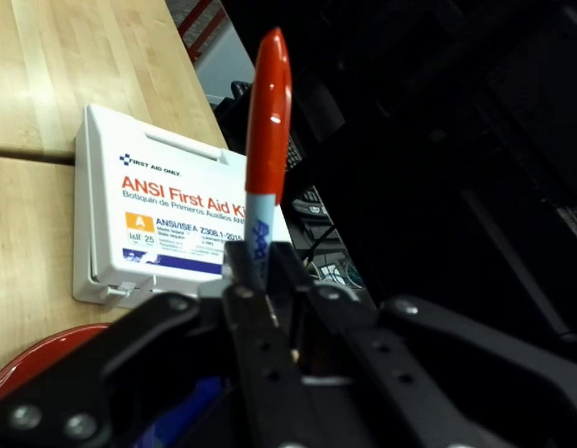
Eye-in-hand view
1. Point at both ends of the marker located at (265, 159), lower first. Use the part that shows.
(254, 279) and (278, 28)
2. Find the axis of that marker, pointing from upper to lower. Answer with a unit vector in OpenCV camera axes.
[-0.10, 0.99, 0.09]
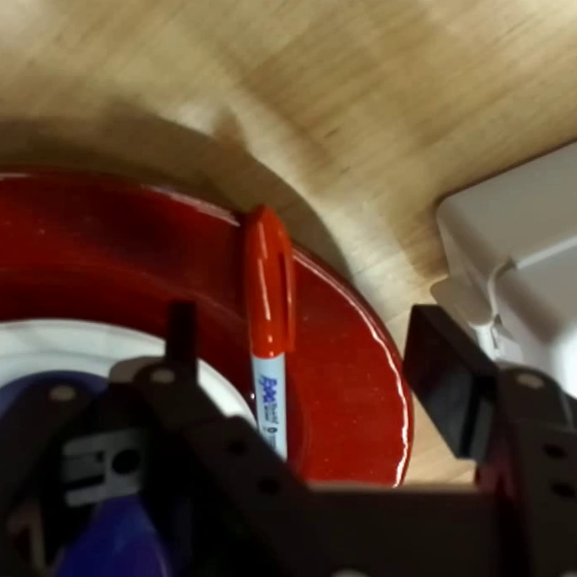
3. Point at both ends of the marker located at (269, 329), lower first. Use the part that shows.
(270, 458) and (267, 206)
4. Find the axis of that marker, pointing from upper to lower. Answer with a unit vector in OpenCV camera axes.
[-0.01, 0.79, 0.61]
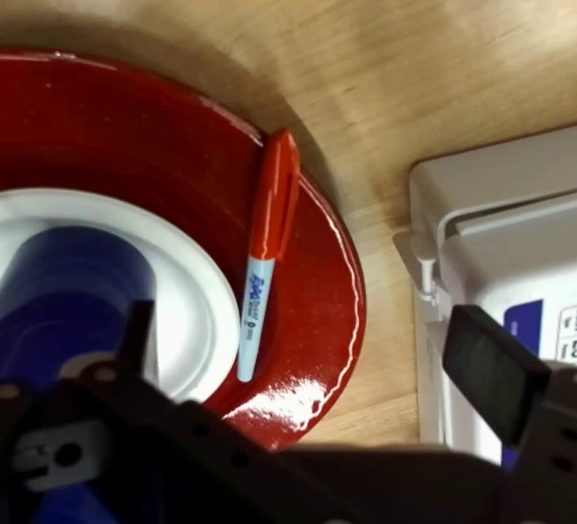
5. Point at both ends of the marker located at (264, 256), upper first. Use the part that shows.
(287, 129) and (241, 381)
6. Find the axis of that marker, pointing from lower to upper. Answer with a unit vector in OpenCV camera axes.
[0.16, -0.73, -0.66]
